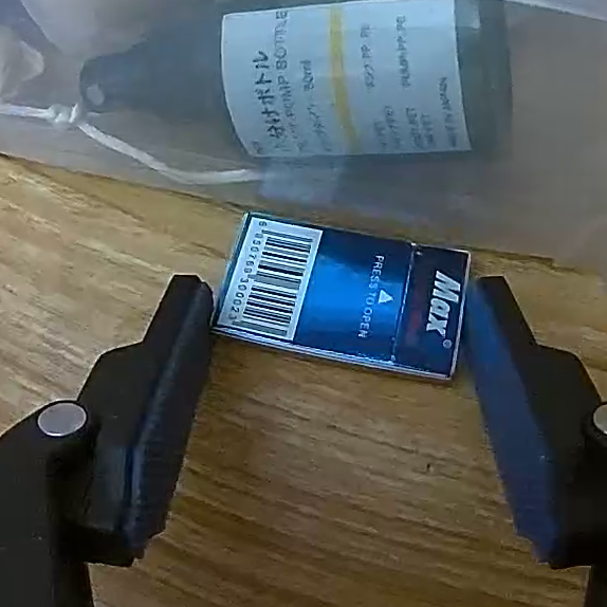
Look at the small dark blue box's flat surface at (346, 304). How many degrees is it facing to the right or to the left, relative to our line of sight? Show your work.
Normal (right, down, forward): (-0.06, -0.34, -0.94)
Result: 0 degrees
